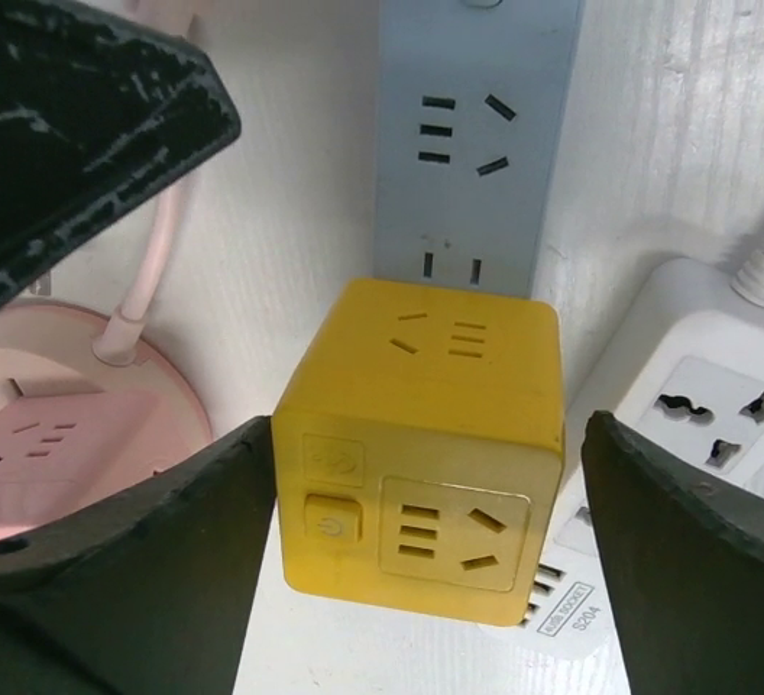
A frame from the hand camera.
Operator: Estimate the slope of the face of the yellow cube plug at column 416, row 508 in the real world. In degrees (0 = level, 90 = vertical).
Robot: 7 deg
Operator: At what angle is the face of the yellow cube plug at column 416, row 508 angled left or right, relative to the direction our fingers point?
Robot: left by 8 deg
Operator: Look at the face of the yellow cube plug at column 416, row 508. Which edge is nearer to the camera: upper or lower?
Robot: upper
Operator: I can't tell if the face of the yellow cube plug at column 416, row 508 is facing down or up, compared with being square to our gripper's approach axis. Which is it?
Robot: up
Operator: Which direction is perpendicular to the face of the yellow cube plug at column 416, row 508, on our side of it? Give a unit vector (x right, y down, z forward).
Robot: x=-0.19, y=0.42, z=-0.89
